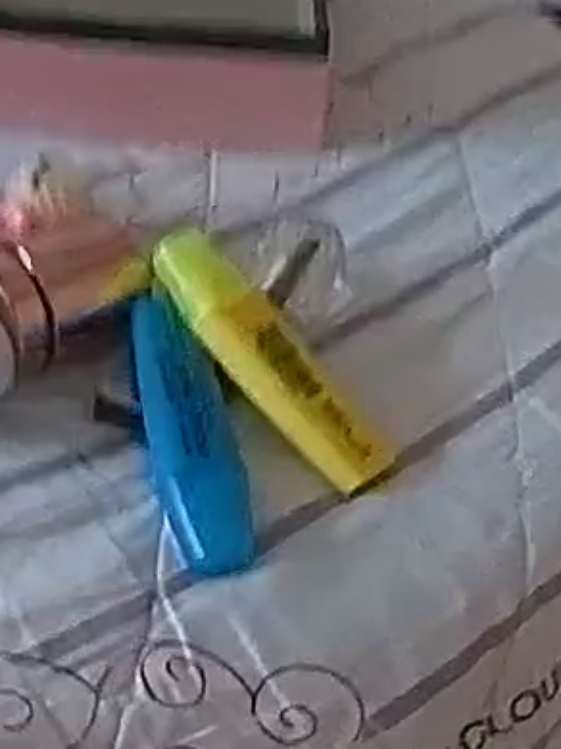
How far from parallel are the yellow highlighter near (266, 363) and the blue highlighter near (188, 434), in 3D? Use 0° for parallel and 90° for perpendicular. 28°
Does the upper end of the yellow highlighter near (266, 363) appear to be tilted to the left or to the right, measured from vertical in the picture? To the left
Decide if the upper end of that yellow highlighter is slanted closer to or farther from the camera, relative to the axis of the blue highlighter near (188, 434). Closer to the camera
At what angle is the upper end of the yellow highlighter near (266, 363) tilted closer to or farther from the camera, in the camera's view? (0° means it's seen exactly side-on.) 11° farther from the camera
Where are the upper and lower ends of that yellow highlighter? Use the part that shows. (166, 235) and (369, 486)
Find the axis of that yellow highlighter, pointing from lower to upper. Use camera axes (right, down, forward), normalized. (-0.60, -0.78, 0.17)
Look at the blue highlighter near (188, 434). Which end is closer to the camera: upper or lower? The lower end
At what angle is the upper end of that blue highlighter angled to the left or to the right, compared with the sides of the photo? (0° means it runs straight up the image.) 15° to the left
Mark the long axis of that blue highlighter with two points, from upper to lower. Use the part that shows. (151, 290) and (226, 575)
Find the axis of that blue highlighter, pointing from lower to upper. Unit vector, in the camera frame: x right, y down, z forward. (-0.26, -0.81, 0.52)
